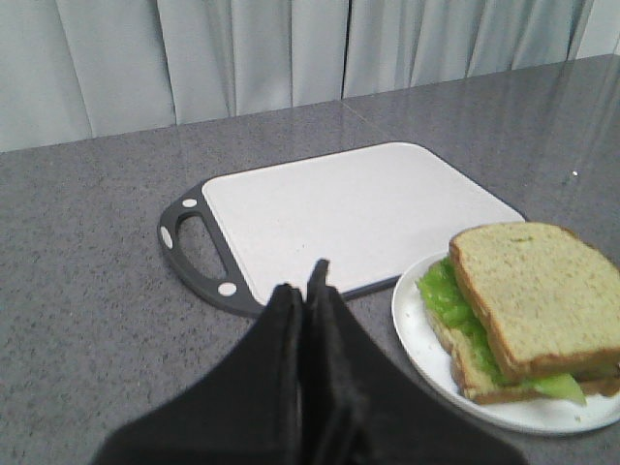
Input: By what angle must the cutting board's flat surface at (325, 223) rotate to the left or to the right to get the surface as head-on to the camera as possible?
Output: Turn it 3° left.
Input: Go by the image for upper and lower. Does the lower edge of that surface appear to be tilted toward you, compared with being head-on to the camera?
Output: Yes.
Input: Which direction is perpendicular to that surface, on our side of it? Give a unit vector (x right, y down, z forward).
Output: x=0.01, y=-0.80, z=-0.60
